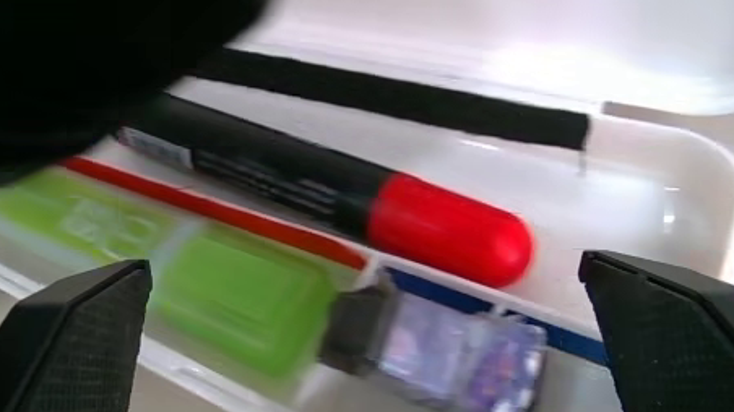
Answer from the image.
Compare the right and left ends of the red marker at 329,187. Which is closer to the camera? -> the right end
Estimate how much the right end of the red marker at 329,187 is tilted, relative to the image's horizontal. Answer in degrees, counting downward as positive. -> 21
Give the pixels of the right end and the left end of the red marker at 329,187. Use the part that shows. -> 529,264 and 128,110
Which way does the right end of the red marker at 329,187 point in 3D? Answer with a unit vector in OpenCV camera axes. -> x=0.85, y=0.33, z=-0.41
